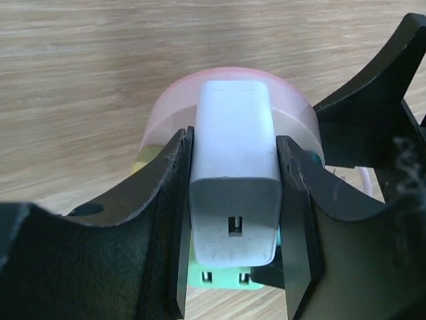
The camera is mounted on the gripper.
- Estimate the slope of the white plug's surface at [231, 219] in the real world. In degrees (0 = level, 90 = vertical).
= 46°.
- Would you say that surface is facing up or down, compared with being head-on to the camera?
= Down.
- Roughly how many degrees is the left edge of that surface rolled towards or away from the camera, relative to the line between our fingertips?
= Towards by 2°.
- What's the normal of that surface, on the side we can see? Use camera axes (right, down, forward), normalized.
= (-0.02, 0.66, -0.75)
